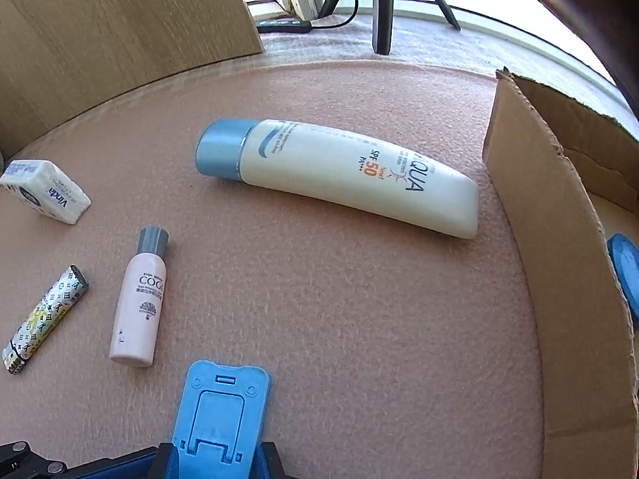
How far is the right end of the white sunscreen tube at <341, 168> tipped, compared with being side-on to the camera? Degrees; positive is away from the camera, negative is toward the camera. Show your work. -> Ends: right <481, 218>; left <194, 147>
Axis, left to right (right, down, forward): [0.93, 0.27, -0.24]
Result: -15
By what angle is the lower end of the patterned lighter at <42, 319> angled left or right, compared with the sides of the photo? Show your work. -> Ends: lower <6, 369>; upper <82, 272>
Result: Left by 38 degrees
